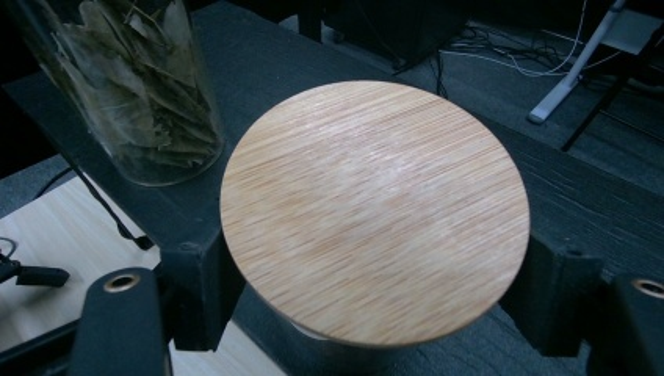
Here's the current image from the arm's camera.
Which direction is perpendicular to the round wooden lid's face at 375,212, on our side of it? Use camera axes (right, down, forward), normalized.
[0.02, -0.51, -0.86]
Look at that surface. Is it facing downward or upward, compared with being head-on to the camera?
up
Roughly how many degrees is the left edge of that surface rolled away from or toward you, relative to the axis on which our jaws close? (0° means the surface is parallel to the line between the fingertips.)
1 degree toward
